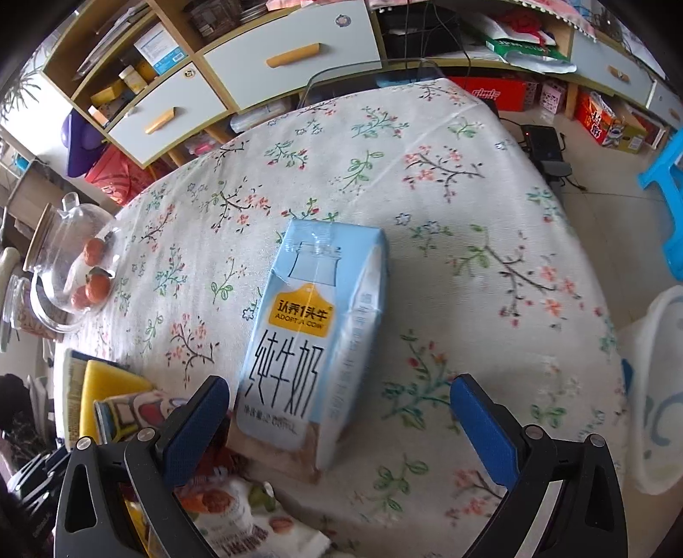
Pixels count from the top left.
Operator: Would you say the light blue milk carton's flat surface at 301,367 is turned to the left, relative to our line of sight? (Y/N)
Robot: Y
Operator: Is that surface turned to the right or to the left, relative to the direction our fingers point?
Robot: To the left.
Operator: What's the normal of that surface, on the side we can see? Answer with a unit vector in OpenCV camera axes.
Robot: (-0.13, -0.41, -0.90)
